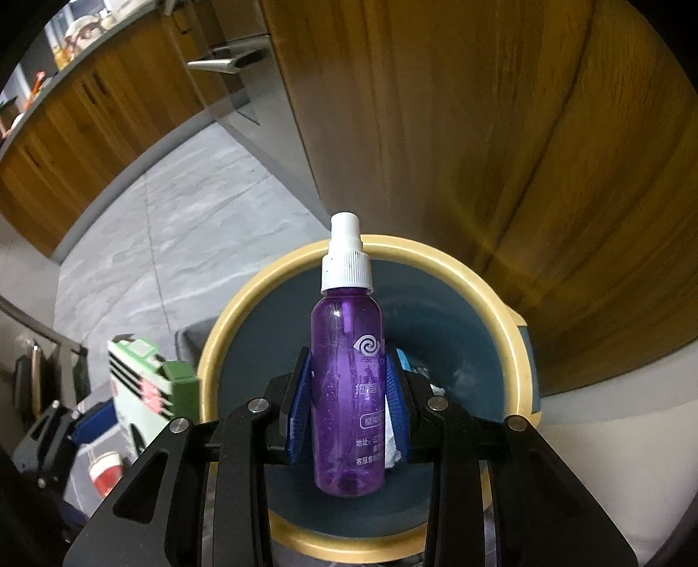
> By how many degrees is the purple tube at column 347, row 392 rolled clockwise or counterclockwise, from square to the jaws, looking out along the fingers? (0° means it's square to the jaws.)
counterclockwise by 1°
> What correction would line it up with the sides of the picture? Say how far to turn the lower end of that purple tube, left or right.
turn it left by 1°
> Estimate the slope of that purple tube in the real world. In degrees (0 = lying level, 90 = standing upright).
14°
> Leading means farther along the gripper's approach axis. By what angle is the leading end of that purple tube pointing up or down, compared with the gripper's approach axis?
up by 62°
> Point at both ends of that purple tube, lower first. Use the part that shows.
column 348, row 496 and column 346, row 287
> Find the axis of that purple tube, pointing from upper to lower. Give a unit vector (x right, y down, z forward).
(0.01, 0.97, -0.25)
